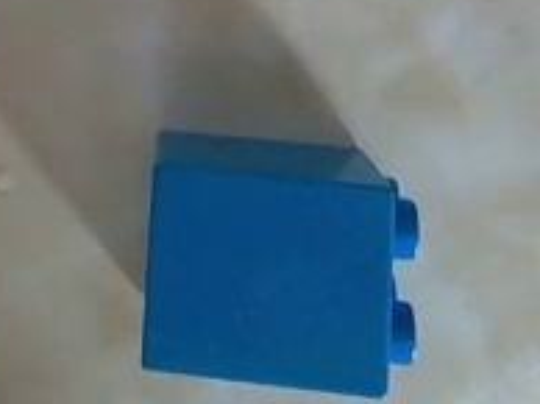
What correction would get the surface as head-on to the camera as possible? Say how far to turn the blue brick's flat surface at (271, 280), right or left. Turn it left by 4°
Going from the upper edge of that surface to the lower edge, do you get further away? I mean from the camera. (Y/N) Y
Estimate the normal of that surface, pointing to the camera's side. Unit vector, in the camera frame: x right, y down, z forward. (0.07, 0.22, -0.97)
